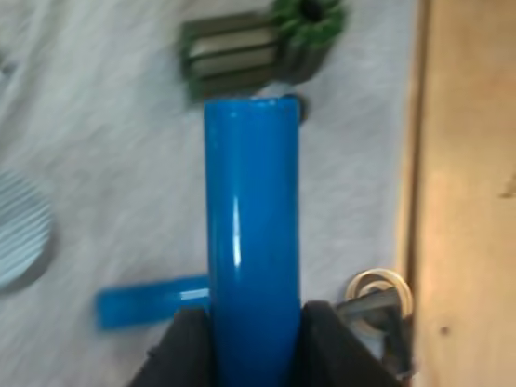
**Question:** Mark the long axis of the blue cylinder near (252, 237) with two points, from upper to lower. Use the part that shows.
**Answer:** (248, 99) and (256, 386)

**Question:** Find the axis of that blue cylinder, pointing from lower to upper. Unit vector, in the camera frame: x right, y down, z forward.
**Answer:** (-0.02, -0.99, -0.14)

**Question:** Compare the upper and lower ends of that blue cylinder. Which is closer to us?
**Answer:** upper

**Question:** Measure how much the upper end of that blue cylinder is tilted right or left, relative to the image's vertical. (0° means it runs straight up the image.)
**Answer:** 2° left

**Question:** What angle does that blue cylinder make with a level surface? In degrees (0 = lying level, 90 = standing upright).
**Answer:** 24°

